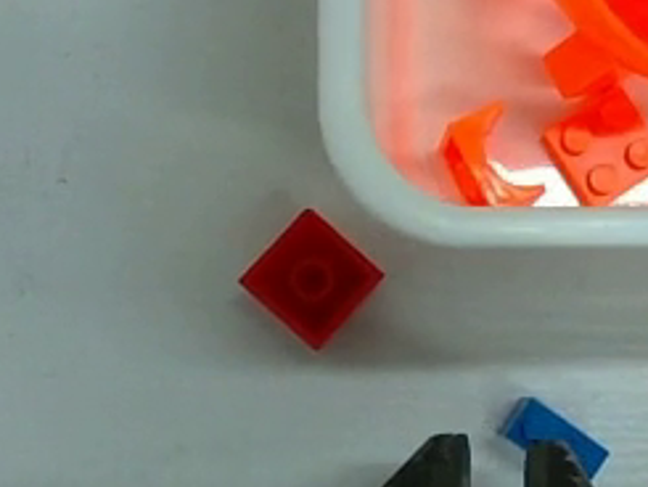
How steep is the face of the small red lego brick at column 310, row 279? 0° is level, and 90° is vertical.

4 degrees

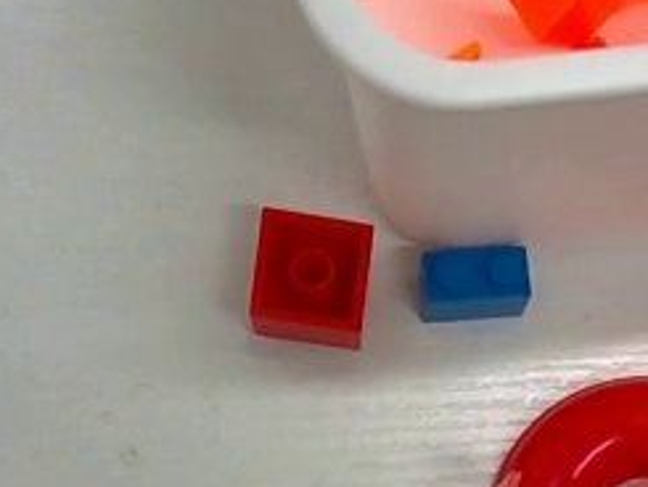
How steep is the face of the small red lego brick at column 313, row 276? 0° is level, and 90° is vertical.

8 degrees

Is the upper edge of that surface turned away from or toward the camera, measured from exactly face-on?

away from the camera

